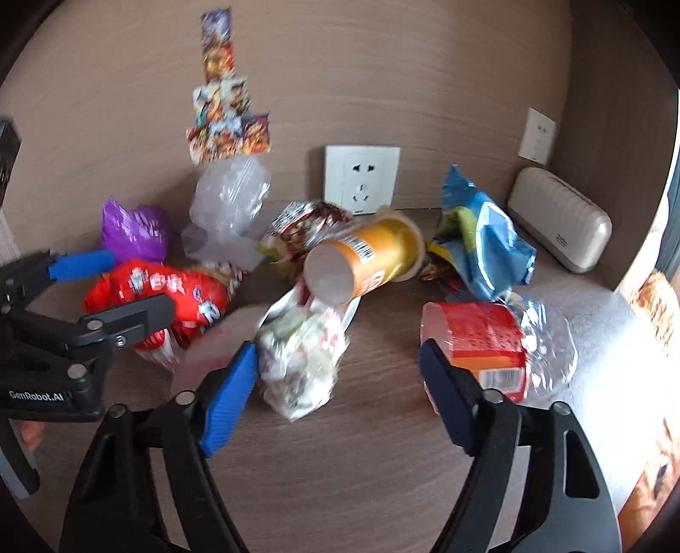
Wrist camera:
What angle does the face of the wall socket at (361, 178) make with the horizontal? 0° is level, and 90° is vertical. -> 89 degrees
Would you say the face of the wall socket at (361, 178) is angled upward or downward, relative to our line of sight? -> downward
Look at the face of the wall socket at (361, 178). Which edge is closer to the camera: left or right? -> the left edge
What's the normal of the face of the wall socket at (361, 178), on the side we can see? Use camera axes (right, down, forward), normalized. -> [0.29, 0.64, -0.71]
